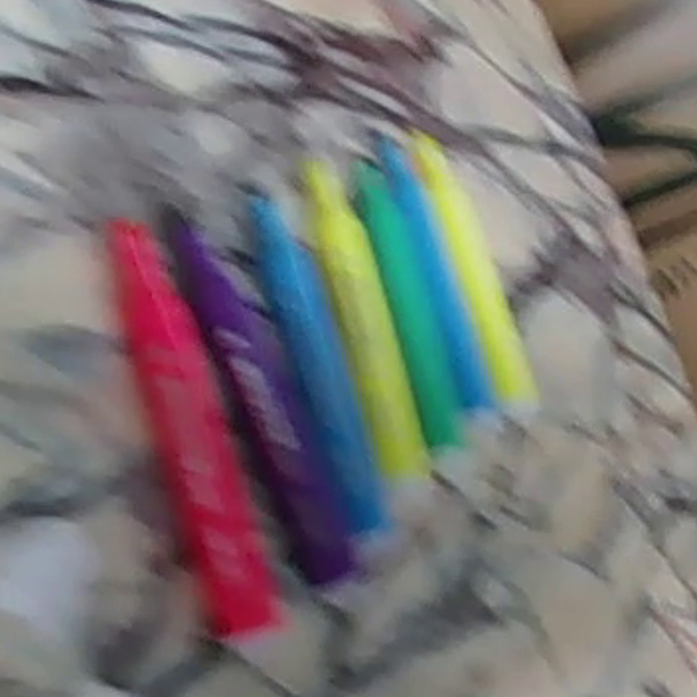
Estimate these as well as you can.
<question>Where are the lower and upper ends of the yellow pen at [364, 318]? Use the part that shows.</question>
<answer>[410, 482] and [316, 156]</answer>
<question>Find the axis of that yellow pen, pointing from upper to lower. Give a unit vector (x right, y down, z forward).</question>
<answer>[0.25, 0.92, -0.31]</answer>
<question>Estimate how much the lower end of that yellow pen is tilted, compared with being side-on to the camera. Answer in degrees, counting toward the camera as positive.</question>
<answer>19</answer>
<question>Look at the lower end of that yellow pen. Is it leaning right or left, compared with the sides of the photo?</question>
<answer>Right.</answer>
